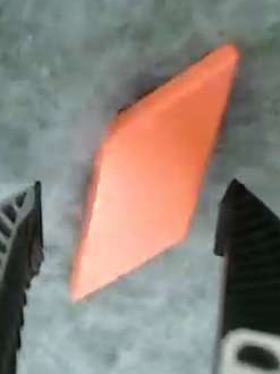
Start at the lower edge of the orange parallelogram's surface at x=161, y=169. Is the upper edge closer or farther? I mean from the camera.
Closer

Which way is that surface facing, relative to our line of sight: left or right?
Right

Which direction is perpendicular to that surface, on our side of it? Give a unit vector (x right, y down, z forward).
x=0.09, y=0.48, z=-0.87

